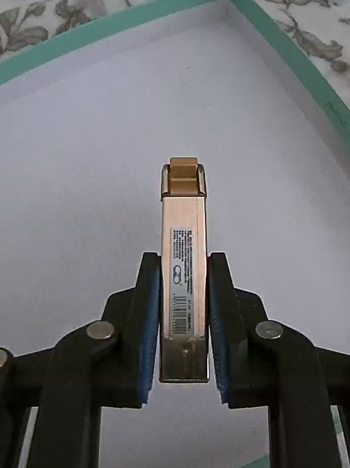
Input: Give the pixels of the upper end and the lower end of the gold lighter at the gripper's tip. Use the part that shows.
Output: <181, 158> and <183, 382>
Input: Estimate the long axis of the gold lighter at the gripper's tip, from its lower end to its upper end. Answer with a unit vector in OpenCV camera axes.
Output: x=0.00, y=-0.93, z=0.36
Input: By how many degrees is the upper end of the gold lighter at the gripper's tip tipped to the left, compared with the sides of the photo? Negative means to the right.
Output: 0
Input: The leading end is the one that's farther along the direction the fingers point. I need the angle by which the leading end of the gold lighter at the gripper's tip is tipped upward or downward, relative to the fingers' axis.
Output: 44 degrees up
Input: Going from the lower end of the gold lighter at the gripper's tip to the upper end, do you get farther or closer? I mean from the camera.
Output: farther
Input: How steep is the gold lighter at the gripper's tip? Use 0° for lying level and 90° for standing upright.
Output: 6 degrees
